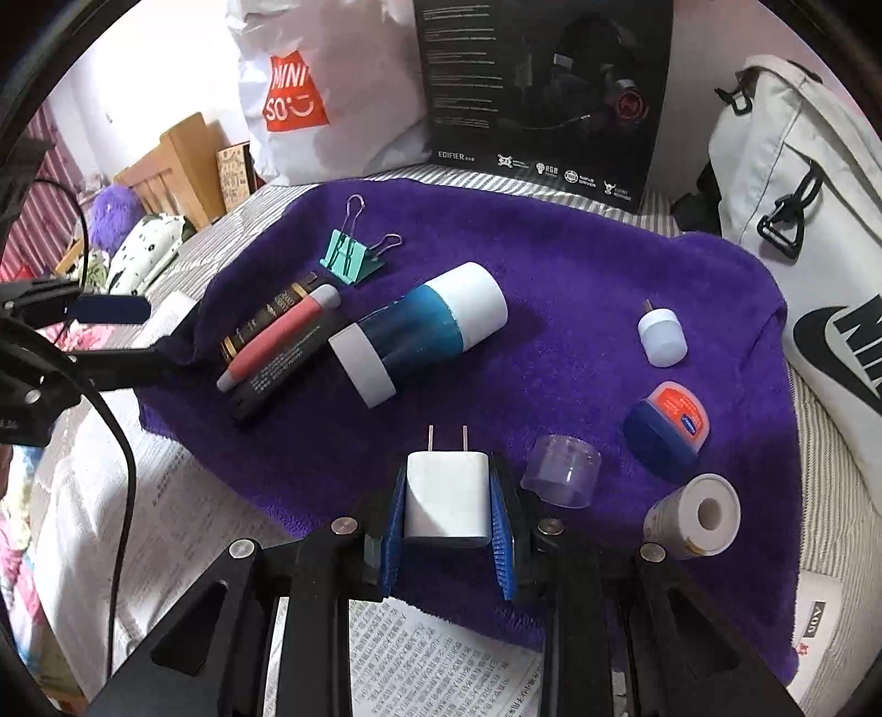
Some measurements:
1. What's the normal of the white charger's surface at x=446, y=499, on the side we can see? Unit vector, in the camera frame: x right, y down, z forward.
[-0.04, -0.55, -0.83]
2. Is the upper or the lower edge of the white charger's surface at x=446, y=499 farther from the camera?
upper
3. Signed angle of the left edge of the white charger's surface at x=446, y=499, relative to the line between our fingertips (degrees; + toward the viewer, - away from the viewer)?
-2
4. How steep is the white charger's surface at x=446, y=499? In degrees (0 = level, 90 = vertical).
4°
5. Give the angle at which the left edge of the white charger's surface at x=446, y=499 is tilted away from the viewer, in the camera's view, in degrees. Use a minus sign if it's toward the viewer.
2
